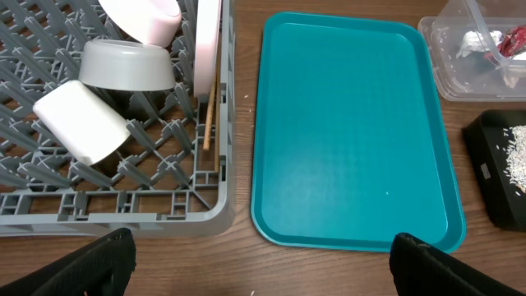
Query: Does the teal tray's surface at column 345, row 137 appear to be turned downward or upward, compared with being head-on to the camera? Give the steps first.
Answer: Normal (right, down, forward): (0.07, -0.37, -0.93)
Result: up
